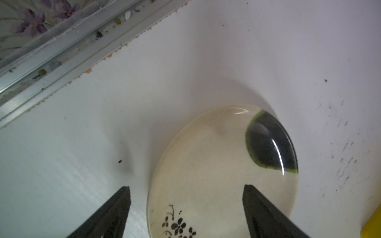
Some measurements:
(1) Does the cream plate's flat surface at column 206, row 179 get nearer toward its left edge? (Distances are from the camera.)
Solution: Yes.
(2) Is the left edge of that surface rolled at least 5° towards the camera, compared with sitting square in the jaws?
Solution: Yes.
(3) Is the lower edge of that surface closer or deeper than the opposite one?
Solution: Deeper.
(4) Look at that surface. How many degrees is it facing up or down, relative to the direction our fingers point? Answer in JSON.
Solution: {"direction": "up", "degrees": 21}
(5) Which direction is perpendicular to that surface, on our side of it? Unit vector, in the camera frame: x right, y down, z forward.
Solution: x=0.30, y=0.10, z=-0.95
